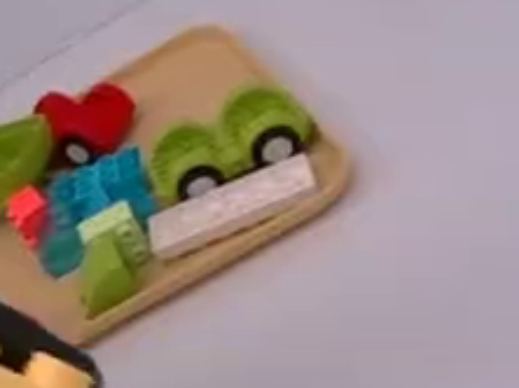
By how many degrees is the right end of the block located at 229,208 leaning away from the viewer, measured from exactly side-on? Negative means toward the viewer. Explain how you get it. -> Ends: right 313,171; left 148,243
Axis, left to right (right, down, forward): (0.91, -0.40, -0.08)
Result: -7
